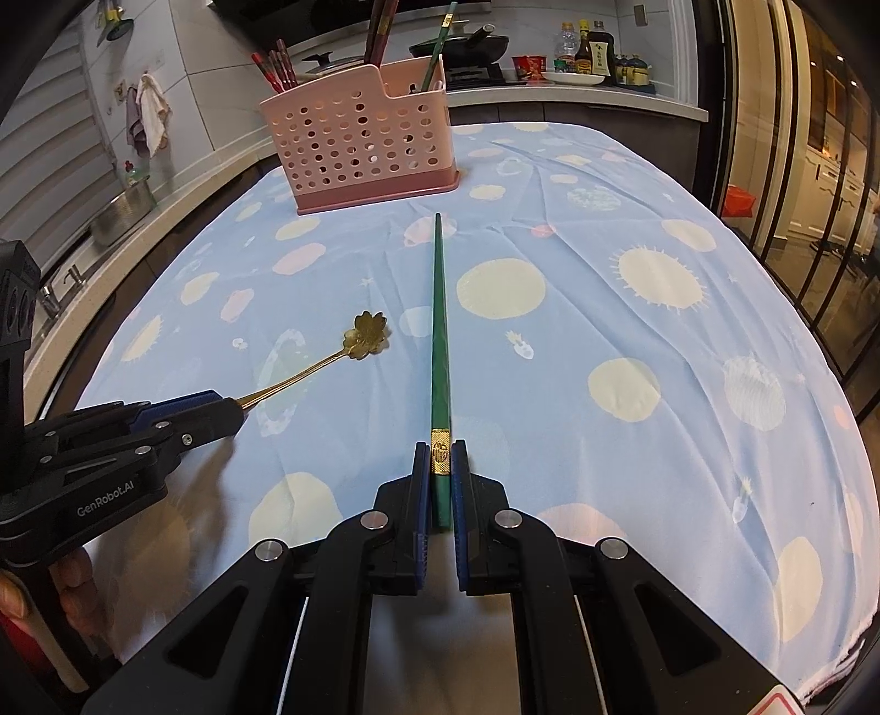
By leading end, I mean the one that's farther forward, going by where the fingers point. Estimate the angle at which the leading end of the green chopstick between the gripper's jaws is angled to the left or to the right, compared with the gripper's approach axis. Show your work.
Ends: upper [438, 213]; lower [441, 530]
Axis, lower to upper (right, down, forward): [-0.01, -0.73, 0.68]
Fingers: [0.00, -0.22, 0.98]
Result: To the left by 1°
